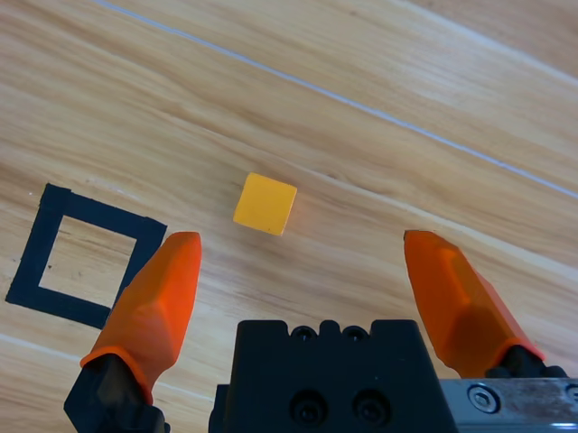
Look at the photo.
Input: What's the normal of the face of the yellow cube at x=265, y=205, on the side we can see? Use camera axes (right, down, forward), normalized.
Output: [0.05, 0.01, -1.00]
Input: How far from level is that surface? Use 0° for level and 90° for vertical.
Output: 3 deg
